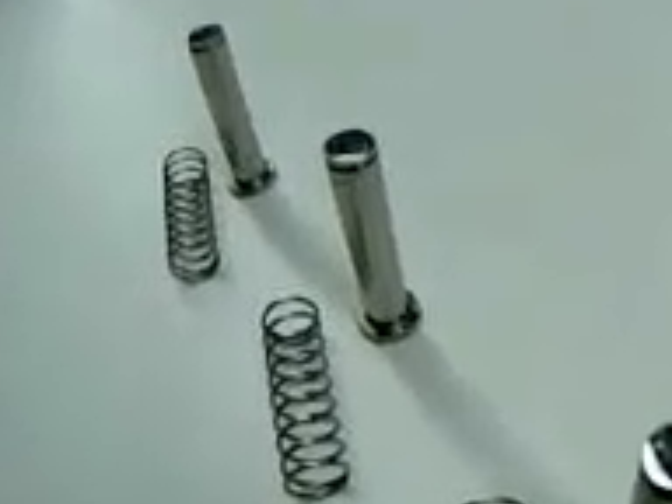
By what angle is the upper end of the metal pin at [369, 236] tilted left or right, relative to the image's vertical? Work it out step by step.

Ends: upper [345, 130]; lower [394, 340]
Result: left by 13 deg

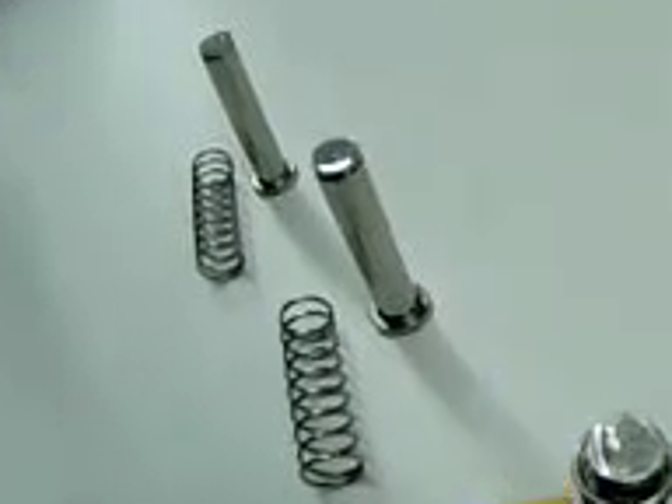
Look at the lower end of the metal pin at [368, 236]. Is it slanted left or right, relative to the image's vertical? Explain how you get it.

Ends: lower [411, 330]; upper [329, 140]
Result: right

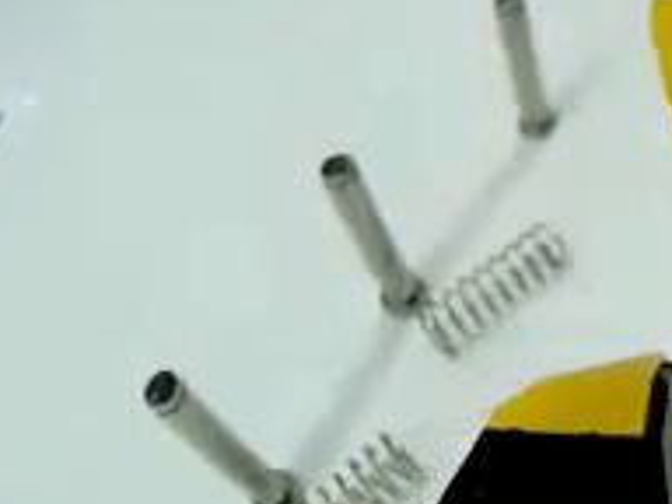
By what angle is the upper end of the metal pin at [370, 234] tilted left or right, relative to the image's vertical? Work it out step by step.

Ends: upper [329, 156]; lower [414, 311]
Result: left by 29 deg

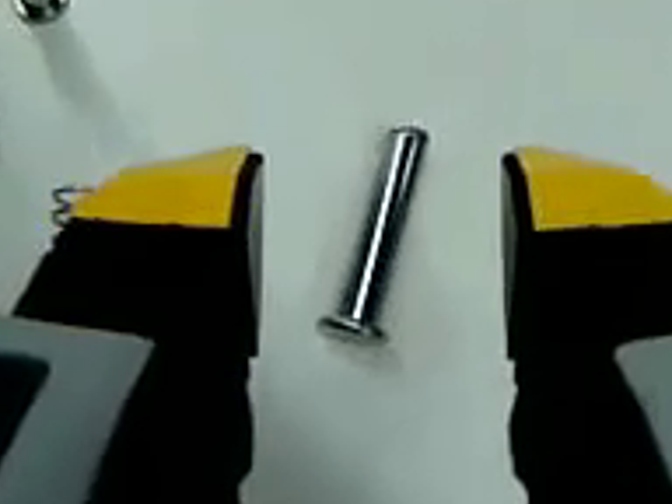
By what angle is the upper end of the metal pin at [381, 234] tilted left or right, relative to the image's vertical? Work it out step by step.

Ends: upper [411, 125]; lower [349, 340]
Result: right by 16 deg

